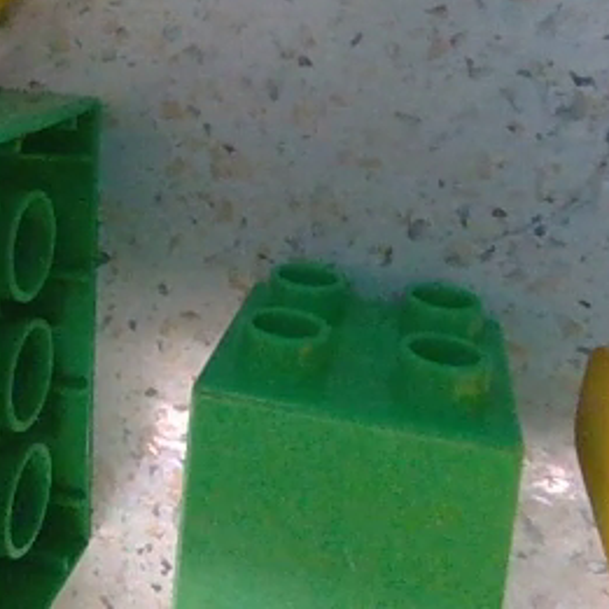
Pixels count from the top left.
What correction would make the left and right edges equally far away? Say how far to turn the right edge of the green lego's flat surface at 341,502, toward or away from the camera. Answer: turn it 7 deg away from the camera
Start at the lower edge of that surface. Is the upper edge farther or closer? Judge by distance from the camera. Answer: closer
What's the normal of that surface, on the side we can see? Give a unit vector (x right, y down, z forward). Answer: x=-0.14, y=0.34, z=-0.93
